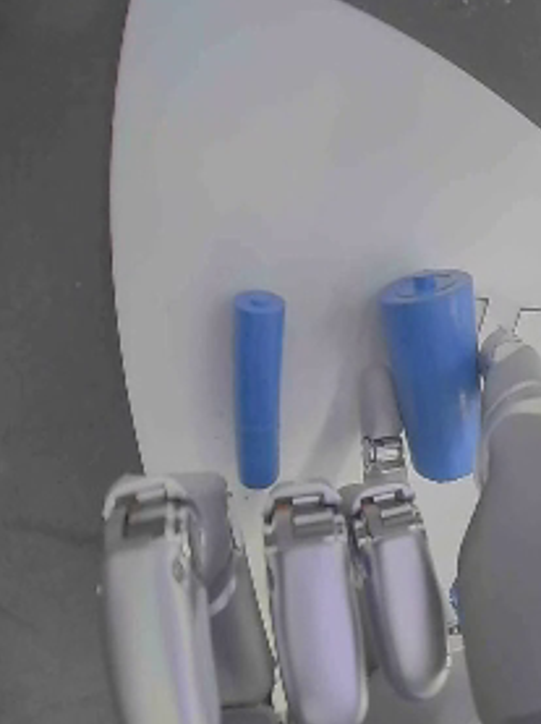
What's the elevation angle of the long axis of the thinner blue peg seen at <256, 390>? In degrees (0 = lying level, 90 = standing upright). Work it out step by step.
Ends: lower <257, 490>; upper <261, 291>
Axis, upper to lower (right, down, forward): [-0.05, 0.90, 0.44]
Up: [0.31, 0.42, -0.85]
Result: 1 degree.
